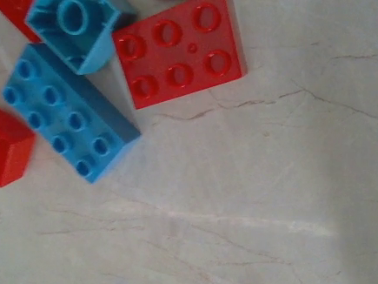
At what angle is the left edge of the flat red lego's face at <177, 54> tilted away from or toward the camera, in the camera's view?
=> 17° away
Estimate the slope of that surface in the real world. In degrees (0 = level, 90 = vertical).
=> 1°
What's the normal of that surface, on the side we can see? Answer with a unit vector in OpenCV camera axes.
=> (-0.27, 0.24, -0.93)
